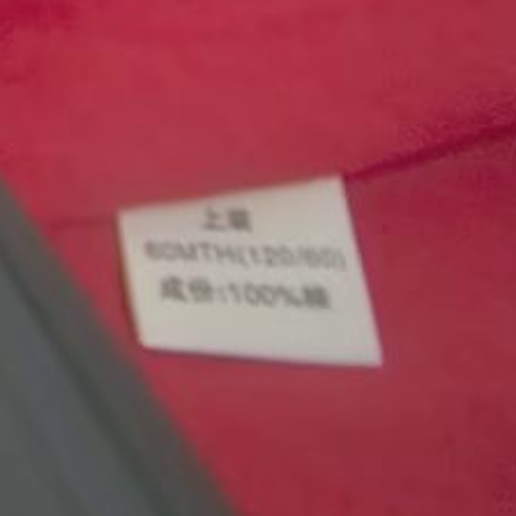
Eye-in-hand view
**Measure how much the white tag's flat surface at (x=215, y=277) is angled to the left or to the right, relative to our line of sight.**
13 degrees to the right

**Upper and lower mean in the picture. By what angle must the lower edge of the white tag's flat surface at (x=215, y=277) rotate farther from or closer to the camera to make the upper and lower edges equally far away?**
turn it 37 degrees farther from the camera

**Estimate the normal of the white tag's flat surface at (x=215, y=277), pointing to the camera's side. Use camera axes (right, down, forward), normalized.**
x=0.20, y=-0.60, z=-0.77

